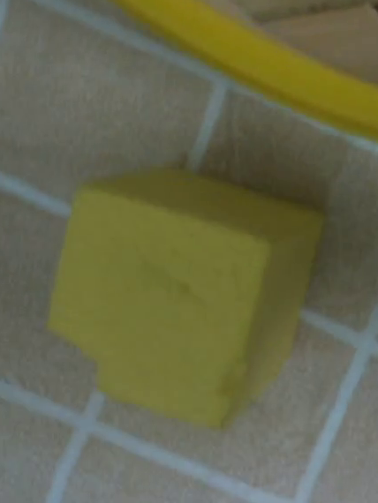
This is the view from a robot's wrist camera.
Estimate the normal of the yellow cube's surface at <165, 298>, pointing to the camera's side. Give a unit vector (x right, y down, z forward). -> (-0.43, 0.19, -0.88)
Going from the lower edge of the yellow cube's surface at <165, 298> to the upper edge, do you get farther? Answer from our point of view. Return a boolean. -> False
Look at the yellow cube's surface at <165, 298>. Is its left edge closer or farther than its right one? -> Farther
